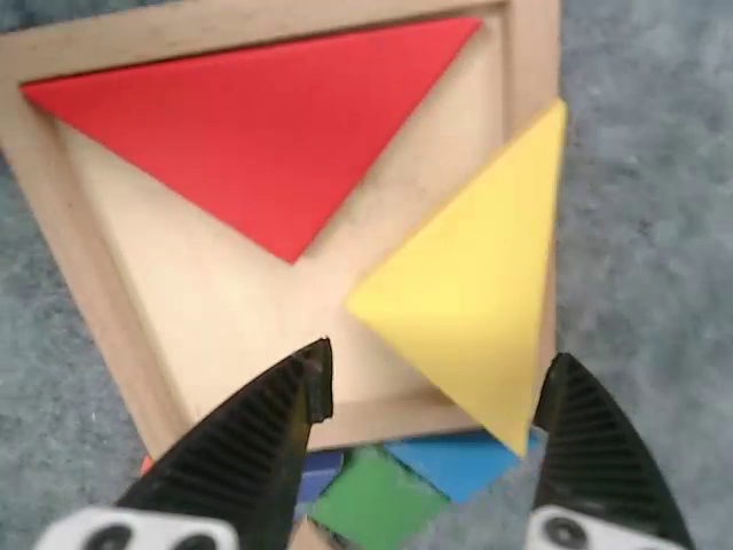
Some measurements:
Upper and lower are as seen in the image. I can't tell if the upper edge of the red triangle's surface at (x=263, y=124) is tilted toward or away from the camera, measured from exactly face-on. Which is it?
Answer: Toward the camera.
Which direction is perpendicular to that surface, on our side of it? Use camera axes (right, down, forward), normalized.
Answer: (0.05, 0.43, -0.90)
